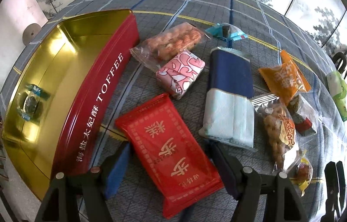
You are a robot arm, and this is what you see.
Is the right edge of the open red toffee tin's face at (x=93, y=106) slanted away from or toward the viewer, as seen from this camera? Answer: Away
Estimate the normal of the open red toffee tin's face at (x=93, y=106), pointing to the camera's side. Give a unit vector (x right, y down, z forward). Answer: (0.97, 0.21, -0.06)
